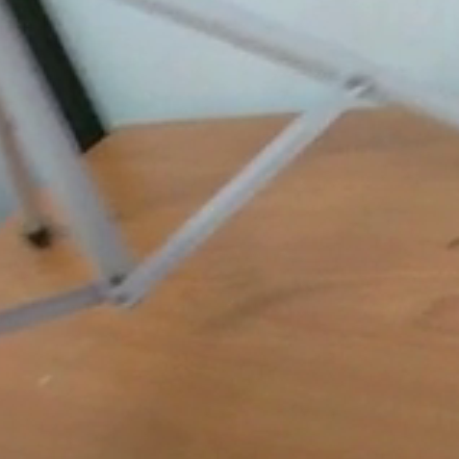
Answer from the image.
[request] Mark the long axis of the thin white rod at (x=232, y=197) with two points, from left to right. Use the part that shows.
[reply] (x=119, y=302) and (x=349, y=89)
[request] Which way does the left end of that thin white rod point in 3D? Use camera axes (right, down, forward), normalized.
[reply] [-0.70, 0.63, 0.33]
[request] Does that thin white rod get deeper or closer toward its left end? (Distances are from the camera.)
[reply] Deeper.
